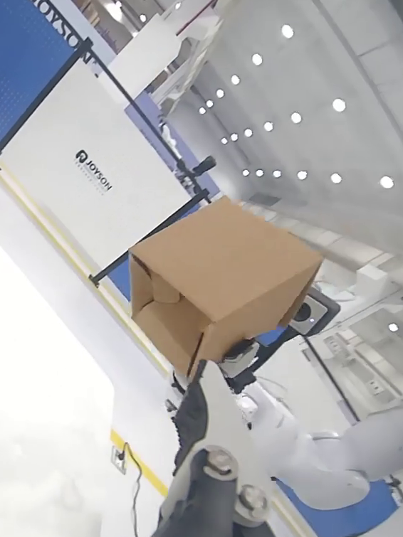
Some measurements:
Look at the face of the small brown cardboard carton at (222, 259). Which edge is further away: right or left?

Right

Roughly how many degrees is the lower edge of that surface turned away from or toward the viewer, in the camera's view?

Toward by 43°

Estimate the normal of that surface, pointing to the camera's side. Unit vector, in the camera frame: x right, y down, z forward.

[0.14, -0.66, -0.73]

